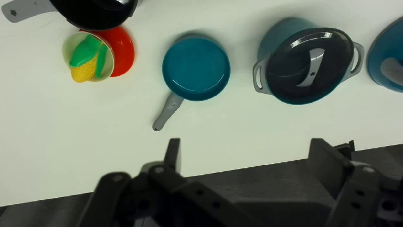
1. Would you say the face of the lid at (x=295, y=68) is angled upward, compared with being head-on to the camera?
No.
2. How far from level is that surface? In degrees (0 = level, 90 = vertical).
15°.
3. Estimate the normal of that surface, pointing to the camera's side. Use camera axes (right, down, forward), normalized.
x=0.00, y=0.74, z=-0.67
